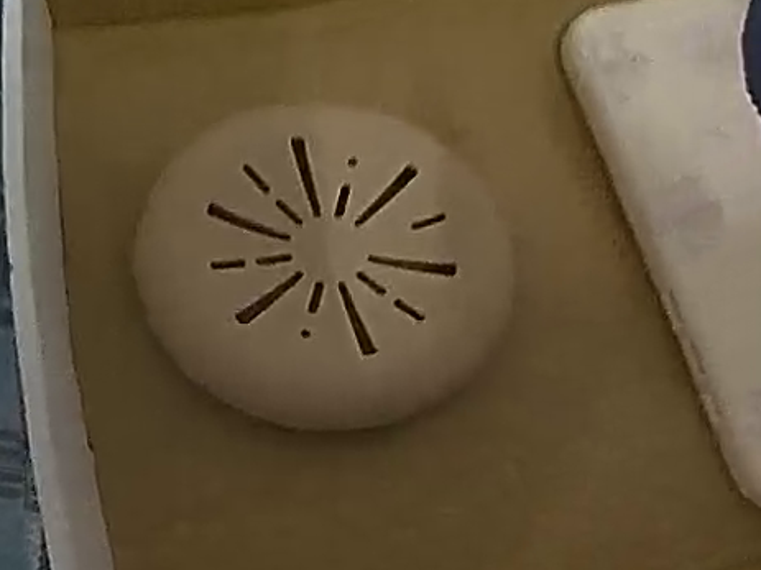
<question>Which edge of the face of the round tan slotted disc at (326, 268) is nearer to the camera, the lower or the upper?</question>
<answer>Lower.</answer>
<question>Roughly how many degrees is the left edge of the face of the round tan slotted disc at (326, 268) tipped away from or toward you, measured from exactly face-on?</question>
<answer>8 degrees toward.</answer>
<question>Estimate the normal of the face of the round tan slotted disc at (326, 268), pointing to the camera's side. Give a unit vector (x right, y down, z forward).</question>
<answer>[0.17, -0.32, -0.93]</answer>
